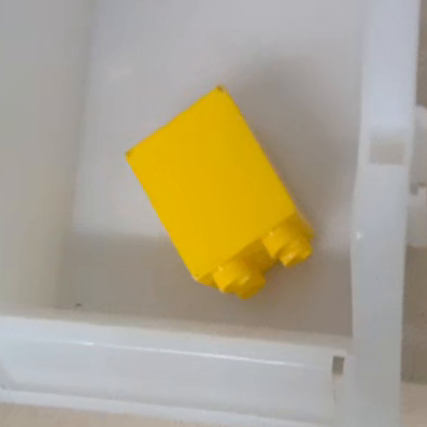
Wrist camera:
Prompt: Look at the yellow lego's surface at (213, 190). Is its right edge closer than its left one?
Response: Yes

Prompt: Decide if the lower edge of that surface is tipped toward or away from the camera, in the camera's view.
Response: Toward

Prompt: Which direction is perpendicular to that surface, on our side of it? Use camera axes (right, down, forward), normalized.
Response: x=-0.31, y=-0.20, z=-0.93

